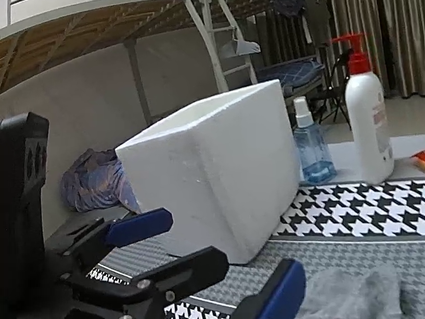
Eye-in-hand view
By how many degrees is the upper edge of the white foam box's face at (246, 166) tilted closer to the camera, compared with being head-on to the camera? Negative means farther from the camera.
-5
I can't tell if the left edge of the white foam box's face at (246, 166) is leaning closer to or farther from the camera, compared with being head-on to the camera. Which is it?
closer to the camera
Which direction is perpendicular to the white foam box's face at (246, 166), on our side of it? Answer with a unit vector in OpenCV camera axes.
[0.71, -0.07, -0.71]
